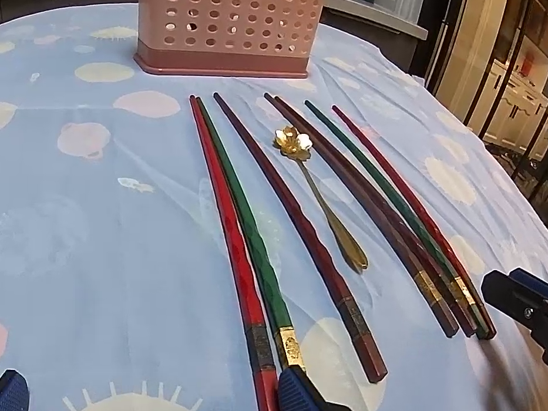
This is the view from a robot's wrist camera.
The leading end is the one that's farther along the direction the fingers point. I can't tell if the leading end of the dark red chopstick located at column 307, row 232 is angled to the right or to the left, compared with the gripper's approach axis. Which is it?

To the left

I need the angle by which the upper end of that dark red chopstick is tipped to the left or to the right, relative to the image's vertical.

To the left by 30°

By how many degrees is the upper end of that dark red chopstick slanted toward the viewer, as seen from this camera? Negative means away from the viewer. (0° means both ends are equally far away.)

-41

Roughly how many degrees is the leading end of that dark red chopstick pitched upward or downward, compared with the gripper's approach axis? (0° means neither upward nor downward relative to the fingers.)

Upward by 37°

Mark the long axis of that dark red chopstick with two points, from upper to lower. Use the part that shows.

column 214, row 94 and column 379, row 380

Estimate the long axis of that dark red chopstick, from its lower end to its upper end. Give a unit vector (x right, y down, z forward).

[-0.39, -0.67, 0.63]

